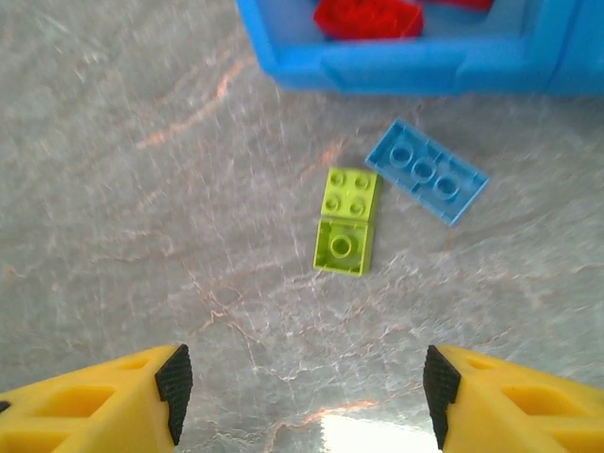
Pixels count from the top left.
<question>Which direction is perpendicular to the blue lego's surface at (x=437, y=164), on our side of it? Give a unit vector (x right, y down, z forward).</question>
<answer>[-0.44, -0.02, -0.90]</answer>
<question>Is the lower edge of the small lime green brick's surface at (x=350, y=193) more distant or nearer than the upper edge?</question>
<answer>Nearer</answer>
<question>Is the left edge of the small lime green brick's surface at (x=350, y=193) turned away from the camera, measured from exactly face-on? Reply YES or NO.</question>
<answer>YES</answer>
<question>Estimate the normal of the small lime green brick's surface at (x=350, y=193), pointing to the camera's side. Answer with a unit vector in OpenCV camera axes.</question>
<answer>[-0.39, -0.11, -0.91]</answer>
